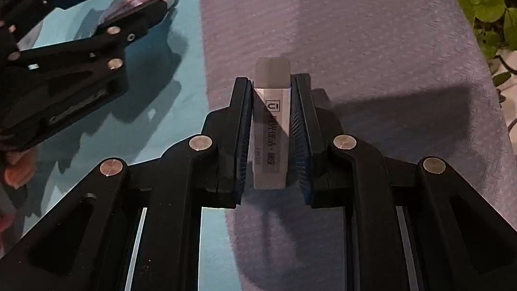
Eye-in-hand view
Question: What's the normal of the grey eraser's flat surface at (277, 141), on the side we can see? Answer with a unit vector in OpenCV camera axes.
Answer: [0.01, 0.51, -0.86]

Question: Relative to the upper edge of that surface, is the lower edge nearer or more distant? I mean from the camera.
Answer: more distant

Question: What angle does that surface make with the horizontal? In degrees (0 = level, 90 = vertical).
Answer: 39 deg

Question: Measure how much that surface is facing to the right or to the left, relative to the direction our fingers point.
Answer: right by 3 deg

